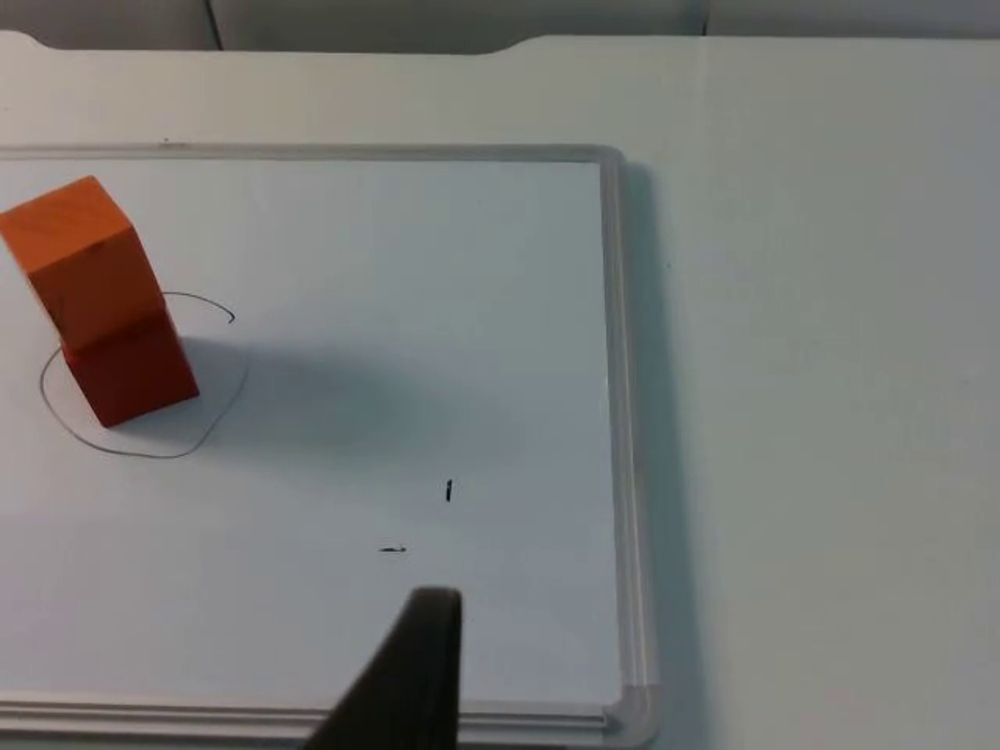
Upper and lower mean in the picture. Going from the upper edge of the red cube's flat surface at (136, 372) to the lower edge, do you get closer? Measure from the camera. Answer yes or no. No
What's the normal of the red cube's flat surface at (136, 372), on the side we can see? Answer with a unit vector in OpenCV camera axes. [0.49, 0.62, -0.62]
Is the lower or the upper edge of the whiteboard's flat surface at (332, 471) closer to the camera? Lower
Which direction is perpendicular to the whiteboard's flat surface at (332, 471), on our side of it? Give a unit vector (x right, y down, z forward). [-0.03, -0.67, -0.74]
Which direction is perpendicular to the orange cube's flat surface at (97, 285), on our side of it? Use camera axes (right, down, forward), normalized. [0.53, 0.58, -0.62]
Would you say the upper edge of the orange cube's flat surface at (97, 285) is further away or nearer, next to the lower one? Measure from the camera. Nearer
